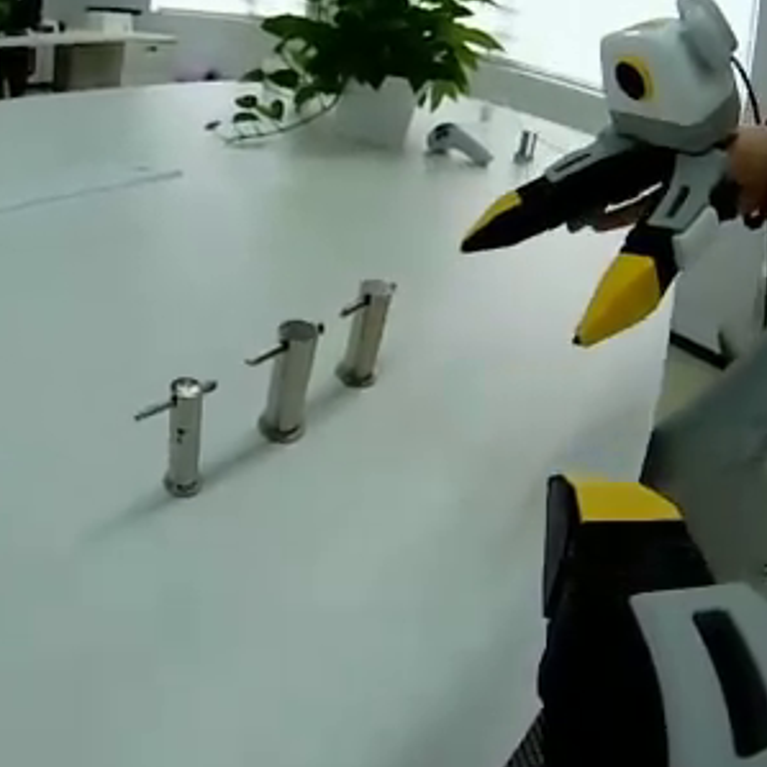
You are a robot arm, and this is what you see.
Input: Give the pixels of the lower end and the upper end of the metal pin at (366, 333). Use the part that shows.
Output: (352, 386) and (378, 280)
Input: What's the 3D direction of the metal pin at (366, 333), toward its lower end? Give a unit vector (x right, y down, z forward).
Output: x=-0.24, y=0.84, z=0.49
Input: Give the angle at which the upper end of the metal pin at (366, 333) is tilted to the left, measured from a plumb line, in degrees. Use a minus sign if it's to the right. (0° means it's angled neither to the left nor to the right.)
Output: 0
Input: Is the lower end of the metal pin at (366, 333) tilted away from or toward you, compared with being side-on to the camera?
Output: away from me
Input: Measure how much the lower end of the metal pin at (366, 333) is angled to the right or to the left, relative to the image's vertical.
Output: 14 degrees to the left
